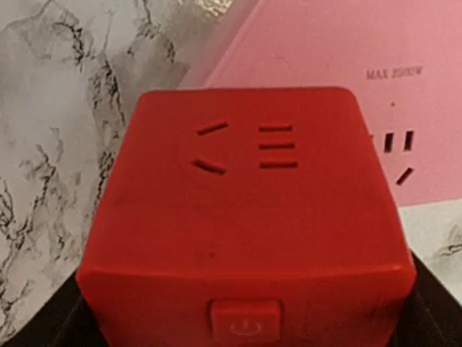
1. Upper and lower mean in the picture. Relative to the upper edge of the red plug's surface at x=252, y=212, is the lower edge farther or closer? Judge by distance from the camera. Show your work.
Normal (right, down, forward): (-0.03, -0.71, -0.70)
Result: closer
